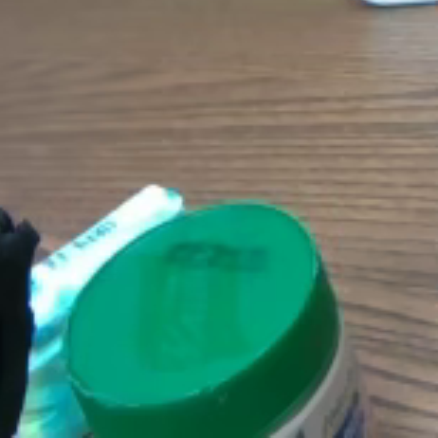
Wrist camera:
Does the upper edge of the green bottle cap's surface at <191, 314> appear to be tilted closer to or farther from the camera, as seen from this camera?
farther from the camera

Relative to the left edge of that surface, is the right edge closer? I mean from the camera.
yes

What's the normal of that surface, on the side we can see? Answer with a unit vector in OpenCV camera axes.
[-0.29, -0.73, -0.61]

